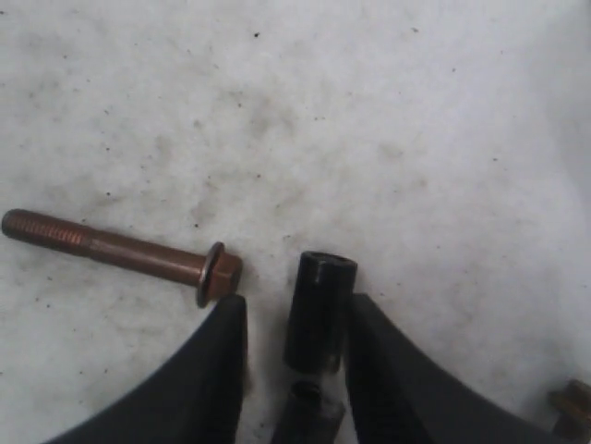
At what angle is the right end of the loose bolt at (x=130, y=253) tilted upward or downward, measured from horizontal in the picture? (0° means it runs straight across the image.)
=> Down by 15°.
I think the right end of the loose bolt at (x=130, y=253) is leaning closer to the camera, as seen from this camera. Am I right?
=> Yes.
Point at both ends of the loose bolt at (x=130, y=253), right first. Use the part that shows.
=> (x=238, y=283) and (x=2, y=218)
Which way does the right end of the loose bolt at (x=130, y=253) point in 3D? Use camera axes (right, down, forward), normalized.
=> (0.96, 0.25, -0.09)
